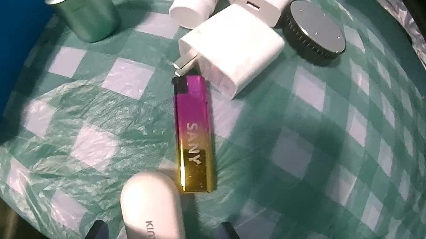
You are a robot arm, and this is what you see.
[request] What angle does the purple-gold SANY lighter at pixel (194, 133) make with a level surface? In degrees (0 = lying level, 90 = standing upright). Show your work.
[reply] Ends: lower (198, 193); upper (187, 73)
Axis, upper to lower (right, down, forward): x=0.10, y=0.97, z=-0.24
Up: x=0.13, y=-0.23, z=-0.96
Result: 1 degree
